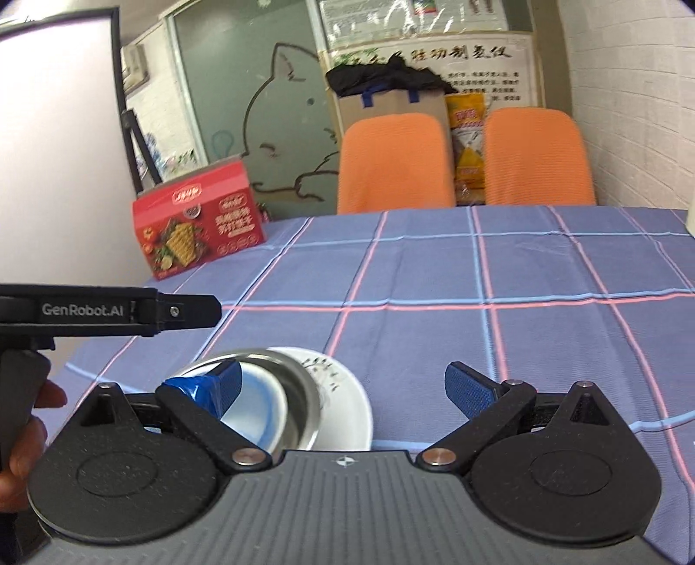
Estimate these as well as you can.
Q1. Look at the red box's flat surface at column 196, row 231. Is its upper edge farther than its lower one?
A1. Nope.

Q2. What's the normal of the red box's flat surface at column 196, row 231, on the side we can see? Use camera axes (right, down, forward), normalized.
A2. [0.31, 0.41, -0.85]

